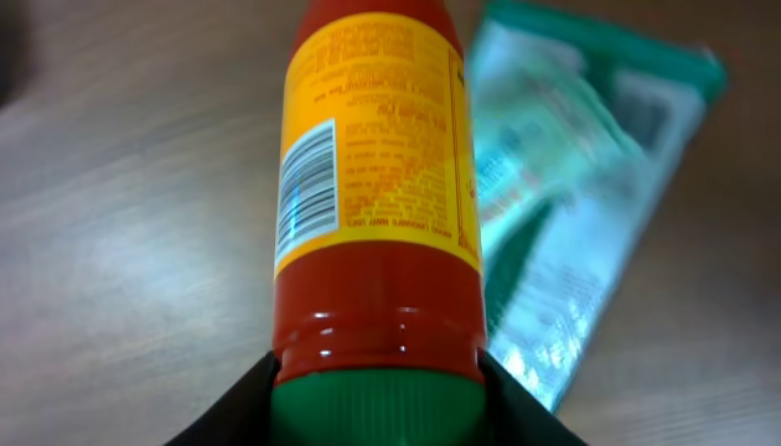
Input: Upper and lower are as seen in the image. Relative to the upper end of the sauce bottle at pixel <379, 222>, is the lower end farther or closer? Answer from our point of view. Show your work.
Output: Ends: lower <391, 445>; upper <367, 0>
Axis, upper to lower (right, down, forward): x=0.06, y=0.94, z=-0.34
Result: Closer.
